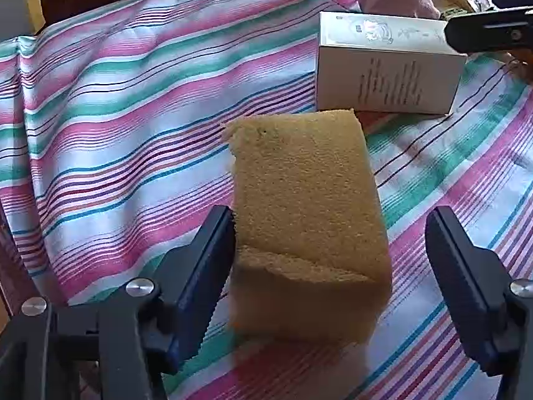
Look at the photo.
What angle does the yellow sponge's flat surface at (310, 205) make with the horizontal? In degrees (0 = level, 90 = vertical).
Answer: 11°
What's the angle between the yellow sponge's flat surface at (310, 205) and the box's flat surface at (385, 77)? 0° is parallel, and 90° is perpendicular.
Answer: 76°
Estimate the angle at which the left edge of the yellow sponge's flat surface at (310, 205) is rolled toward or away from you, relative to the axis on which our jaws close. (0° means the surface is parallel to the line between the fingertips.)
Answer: Toward by 5°
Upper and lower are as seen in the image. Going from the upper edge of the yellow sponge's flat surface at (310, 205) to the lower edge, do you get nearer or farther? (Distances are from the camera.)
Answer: Nearer
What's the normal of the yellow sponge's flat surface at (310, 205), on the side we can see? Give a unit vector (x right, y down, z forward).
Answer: [-0.04, -0.43, -0.90]
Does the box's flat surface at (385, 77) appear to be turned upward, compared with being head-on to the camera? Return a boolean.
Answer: False
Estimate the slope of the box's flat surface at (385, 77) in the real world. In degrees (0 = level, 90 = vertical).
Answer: 87°
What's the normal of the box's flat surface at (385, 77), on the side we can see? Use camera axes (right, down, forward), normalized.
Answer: [-0.11, 0.77, -0.63]
